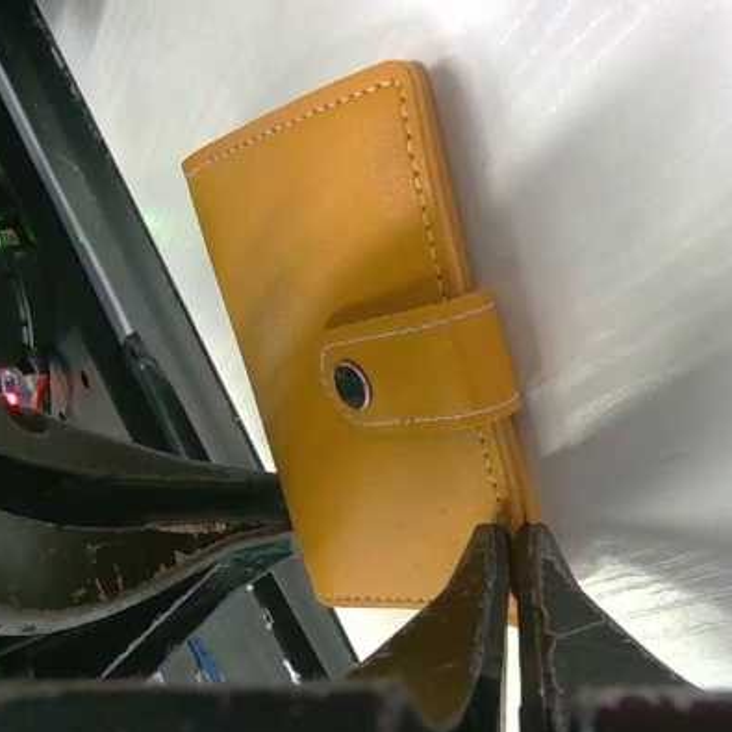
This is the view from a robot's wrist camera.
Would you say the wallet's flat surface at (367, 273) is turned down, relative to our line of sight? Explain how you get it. Normal (right, down, forward): (-0.70, 0.23, -0.68)
Result: yes
